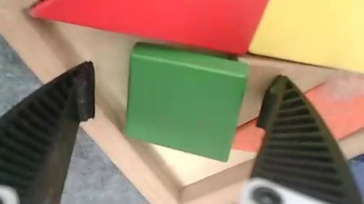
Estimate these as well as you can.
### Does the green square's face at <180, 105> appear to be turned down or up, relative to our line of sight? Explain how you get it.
Normal (right, down, forward): x=-0.13, y=0.61, z=-0.78
Result: Down

